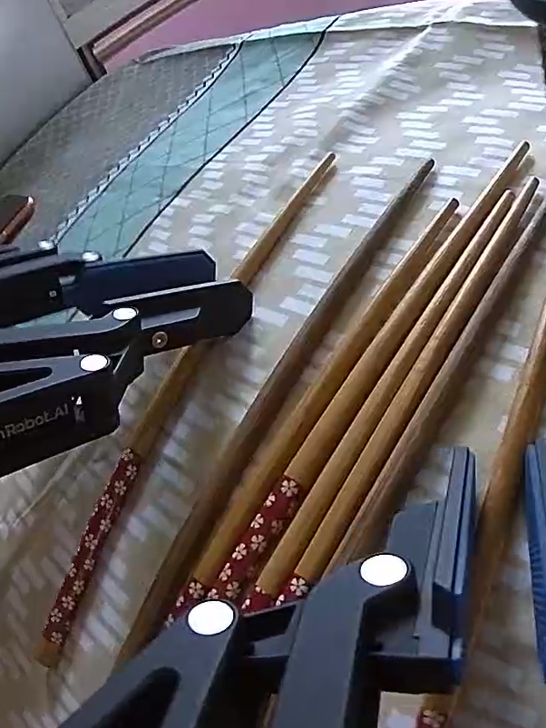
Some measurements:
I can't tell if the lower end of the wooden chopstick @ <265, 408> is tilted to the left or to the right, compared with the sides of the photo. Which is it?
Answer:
to the left
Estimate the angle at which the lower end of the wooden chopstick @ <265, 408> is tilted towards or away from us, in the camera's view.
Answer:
towards us by 17 deg
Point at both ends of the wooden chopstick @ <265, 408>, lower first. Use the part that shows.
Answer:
<127, 665> and <433, 162>
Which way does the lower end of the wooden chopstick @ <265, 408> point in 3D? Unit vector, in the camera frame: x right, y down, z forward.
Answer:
[-0.53, 0.80, -0.28]
